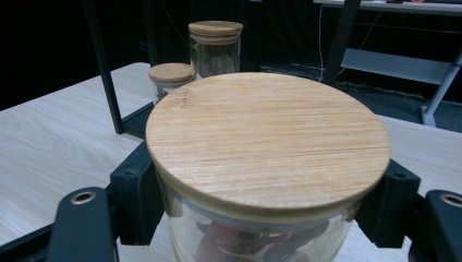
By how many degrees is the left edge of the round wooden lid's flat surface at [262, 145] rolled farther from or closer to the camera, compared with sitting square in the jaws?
closer by 1 degree

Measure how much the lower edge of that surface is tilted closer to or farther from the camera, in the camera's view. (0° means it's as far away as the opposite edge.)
closer by 49 degrees

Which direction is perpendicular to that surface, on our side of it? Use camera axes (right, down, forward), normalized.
[0.03, -0.79, -0.61]

